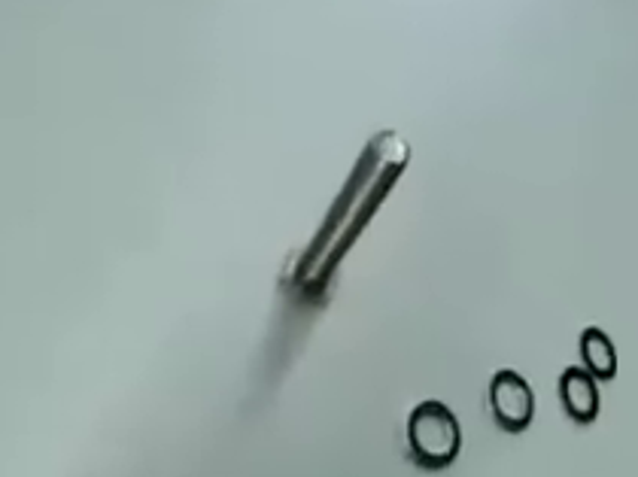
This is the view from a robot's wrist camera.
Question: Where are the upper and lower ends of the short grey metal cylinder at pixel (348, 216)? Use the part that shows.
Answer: (400, 137) and (294, 294)

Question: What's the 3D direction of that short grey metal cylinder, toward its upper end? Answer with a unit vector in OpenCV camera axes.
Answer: (0.33, -0.49, -0.81)

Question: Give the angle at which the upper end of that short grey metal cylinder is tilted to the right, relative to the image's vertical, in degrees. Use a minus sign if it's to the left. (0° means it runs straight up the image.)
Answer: 34

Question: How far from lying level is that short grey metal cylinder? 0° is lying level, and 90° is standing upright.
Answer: 88°

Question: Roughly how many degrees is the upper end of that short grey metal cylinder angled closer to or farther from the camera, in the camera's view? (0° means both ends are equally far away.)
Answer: closer by 52°

